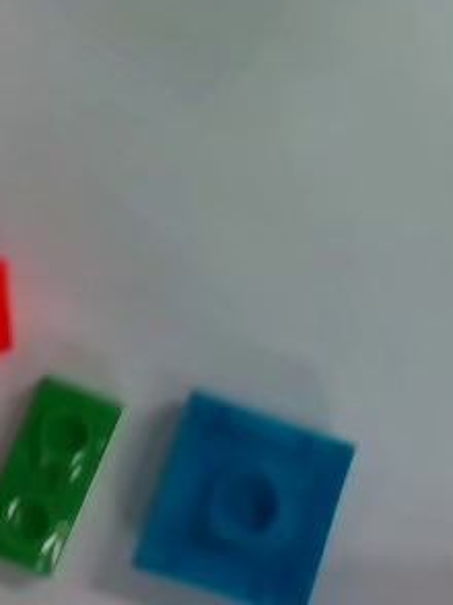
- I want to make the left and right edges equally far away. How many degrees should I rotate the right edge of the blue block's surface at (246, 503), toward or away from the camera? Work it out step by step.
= Normal (right, down, forward): [0.08, -0.06, -0.99]
Result: Turn it 6° toward the camera
